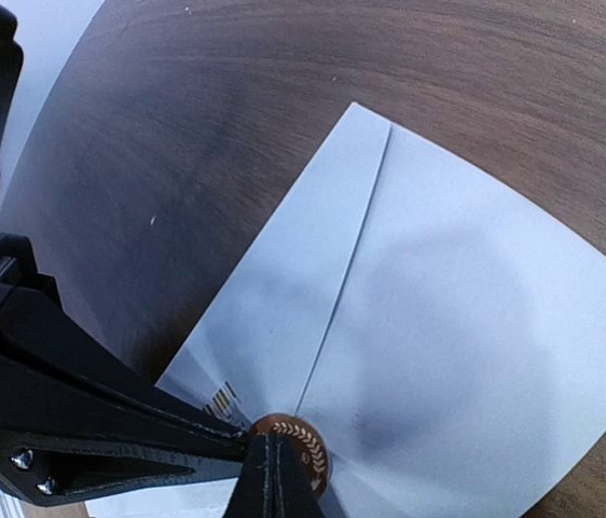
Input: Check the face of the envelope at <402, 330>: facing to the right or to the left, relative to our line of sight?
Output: left
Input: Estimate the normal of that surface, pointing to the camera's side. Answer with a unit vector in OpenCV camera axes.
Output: x=-0.49, y=-0.22, z=-0.85
